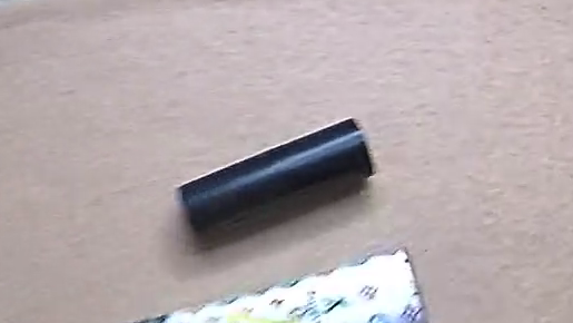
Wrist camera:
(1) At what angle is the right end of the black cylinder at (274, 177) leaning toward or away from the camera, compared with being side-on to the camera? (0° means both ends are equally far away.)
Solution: 0°
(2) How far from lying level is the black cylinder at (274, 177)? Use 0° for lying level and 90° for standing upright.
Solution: 1°
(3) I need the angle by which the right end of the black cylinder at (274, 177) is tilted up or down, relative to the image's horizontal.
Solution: 22° up
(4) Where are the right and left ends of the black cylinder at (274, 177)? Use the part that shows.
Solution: (368, 139) and (181, 215)
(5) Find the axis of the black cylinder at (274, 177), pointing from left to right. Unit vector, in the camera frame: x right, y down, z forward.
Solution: [0.93, -0.37, 0.03]
